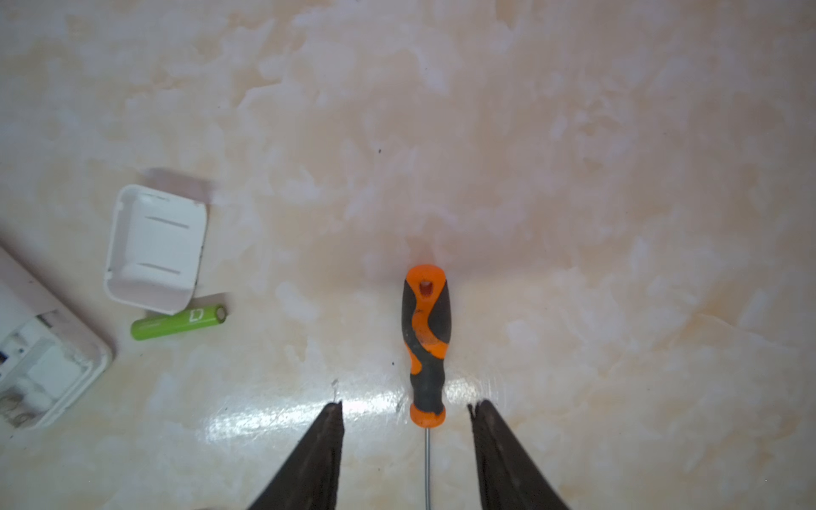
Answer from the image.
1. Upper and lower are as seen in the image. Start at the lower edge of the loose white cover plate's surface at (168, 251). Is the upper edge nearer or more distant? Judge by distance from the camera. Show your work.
Normal (right, down, forward): x=0.24, y=0.18, z=-0.95
Result: Nearer.
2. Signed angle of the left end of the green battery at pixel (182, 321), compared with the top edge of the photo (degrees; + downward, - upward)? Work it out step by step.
Ends: left (130, 333); right (227, 312)
Result: 12
